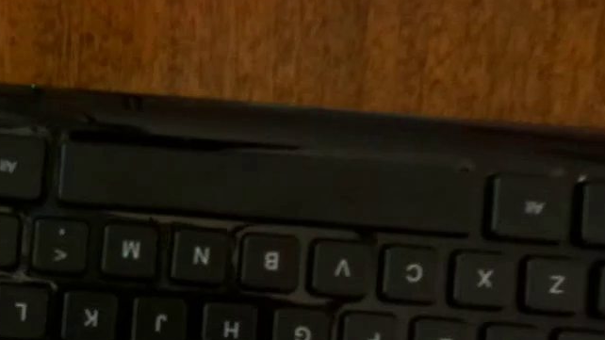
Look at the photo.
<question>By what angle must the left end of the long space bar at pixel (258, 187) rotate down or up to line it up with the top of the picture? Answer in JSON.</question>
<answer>{"turn": "down", "degrees": 3}</answer>
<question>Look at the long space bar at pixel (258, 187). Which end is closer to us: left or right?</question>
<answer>the left end</answer>
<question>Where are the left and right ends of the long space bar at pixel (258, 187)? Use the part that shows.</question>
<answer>(60, 175) and (486, 201)</answer>
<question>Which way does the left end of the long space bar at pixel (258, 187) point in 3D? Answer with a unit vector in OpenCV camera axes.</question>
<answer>(-0.96, -0.09, -0.27)</answer>
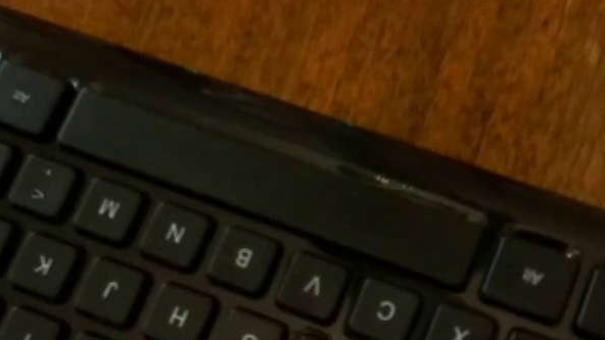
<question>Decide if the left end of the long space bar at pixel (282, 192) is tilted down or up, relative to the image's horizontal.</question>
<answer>up</answer>
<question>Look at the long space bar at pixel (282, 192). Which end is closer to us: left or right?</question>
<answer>the right end</answer>
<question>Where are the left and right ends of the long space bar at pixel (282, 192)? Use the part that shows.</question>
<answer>(66, 113) and (472, 261)</answer>
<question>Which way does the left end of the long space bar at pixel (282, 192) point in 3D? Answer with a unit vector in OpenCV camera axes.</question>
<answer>(-0.90, -0.31, 0.32)</answer>
